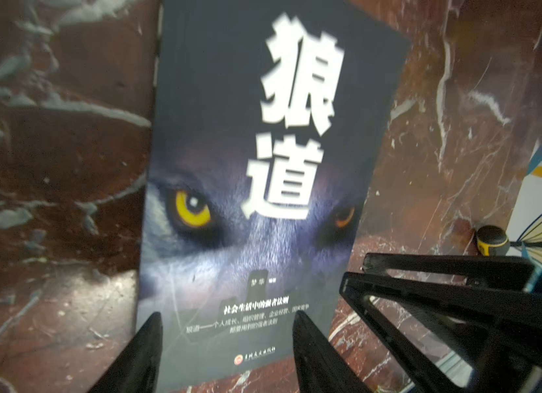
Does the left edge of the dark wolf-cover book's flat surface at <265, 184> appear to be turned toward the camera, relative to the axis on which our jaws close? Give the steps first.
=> Normal (right, down, forward): (0.55, 0.24, -0.80)
Line between the fingertips: (0.98, 0.00, 0.19)
Result: Yep
